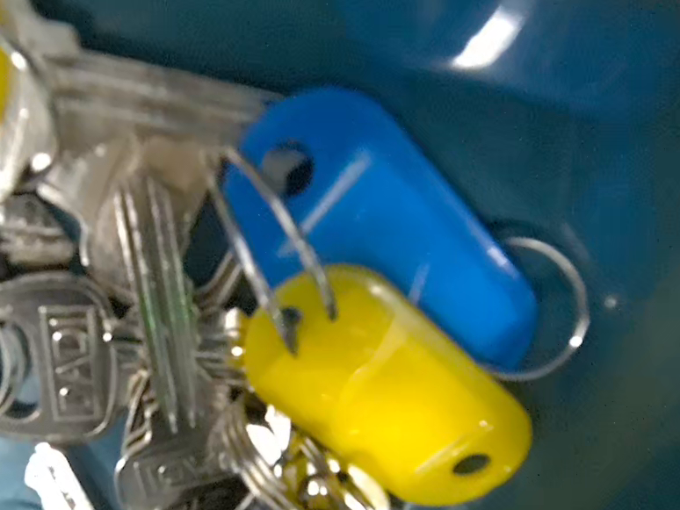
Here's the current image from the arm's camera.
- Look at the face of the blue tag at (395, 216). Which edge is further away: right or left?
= right
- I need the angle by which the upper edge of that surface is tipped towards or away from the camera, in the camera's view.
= 7° towards
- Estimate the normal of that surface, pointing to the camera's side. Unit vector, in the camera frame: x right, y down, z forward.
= [0.31, 0.16, -0.94]
